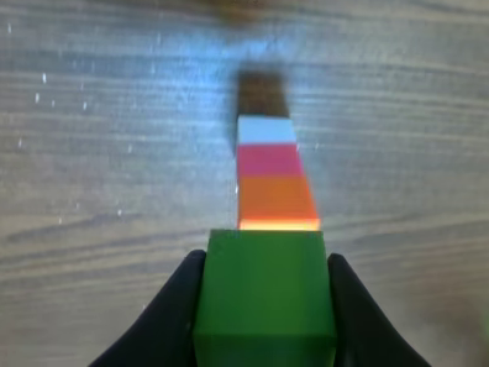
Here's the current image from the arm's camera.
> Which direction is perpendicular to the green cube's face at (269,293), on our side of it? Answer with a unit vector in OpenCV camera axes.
x=-0.02, y=-0.66, z=-0.75
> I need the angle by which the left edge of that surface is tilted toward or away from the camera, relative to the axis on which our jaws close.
0°
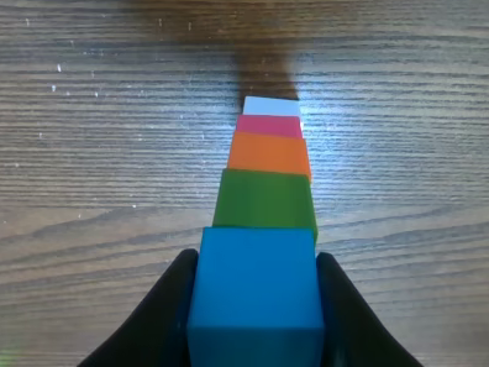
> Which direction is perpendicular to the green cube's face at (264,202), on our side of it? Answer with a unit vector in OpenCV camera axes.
x=0.02, y=-0.83, z=-0.56
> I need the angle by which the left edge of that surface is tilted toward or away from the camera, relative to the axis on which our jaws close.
toward by 1°
